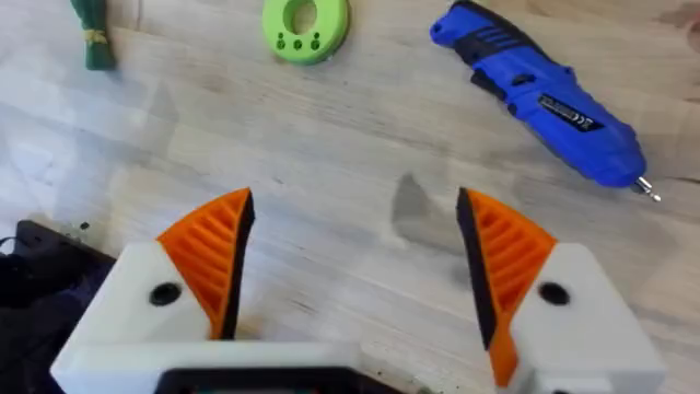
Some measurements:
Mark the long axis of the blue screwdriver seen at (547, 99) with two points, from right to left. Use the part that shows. (657, 202) and (448, 6)
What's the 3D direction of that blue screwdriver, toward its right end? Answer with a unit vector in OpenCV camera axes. (0.63, 0.75, -0.21)
